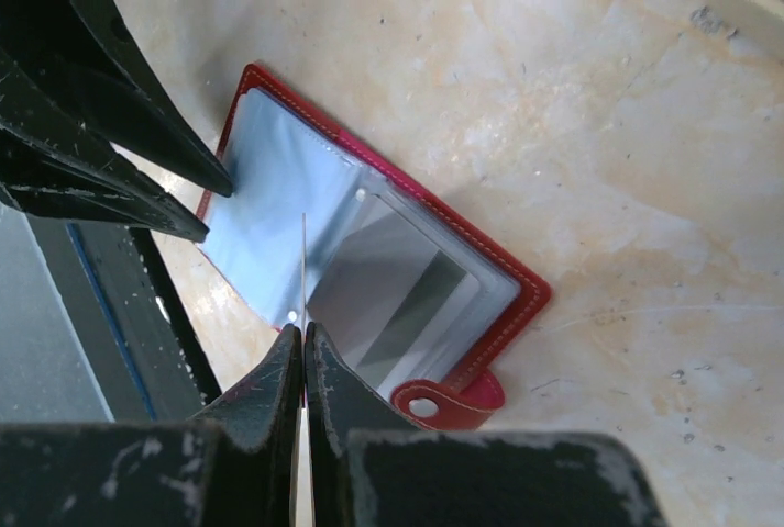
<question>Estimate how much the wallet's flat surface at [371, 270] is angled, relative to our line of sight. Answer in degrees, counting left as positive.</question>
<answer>35</answer>
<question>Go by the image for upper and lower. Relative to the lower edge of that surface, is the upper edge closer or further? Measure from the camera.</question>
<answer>closer</answer>
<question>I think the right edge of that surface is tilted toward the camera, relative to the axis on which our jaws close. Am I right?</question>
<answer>yes</answer>
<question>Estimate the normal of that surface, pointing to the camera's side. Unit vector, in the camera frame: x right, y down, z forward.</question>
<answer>x=-0.52, y=0.18, z=-0.83</answer>
